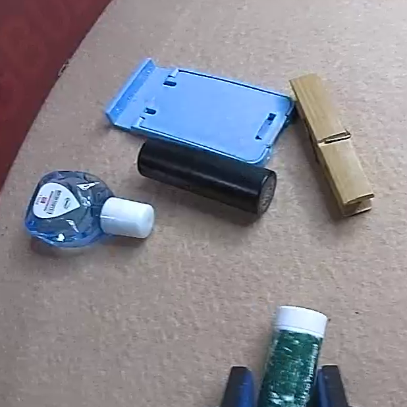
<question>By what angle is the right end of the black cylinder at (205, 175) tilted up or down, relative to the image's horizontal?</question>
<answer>down by 19°</answer>
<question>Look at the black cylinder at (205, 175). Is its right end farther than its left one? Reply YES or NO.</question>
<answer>NO</answer>
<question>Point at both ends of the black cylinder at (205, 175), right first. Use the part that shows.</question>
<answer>(273, 199) and (138, 152)</answer>
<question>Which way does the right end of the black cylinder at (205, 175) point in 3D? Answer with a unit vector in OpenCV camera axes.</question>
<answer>(0.85, 0.33, -0.41)</answer>
